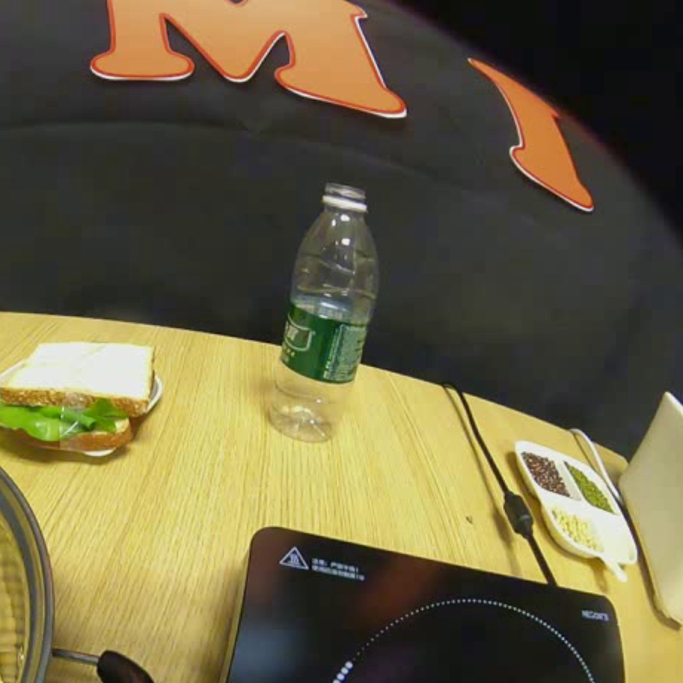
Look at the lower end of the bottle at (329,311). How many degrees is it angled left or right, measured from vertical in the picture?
left by 11°

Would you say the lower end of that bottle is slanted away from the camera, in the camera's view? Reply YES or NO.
YES

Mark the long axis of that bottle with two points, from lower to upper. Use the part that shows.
(294,437) and (346,185)

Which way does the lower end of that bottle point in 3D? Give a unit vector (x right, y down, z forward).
(-0.28, 0.94, 0.21)

